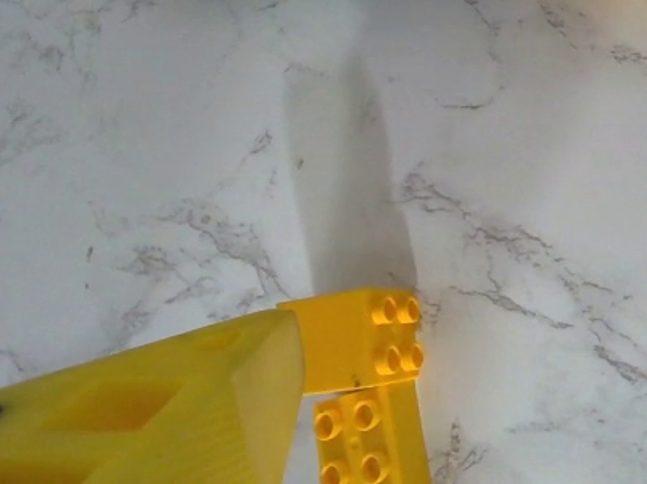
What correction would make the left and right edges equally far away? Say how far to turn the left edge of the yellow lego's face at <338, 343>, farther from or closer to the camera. Turn it 36° closer to the camera.
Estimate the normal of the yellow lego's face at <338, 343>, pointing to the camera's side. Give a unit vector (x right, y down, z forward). [-0.60, -0.11, -0.79]
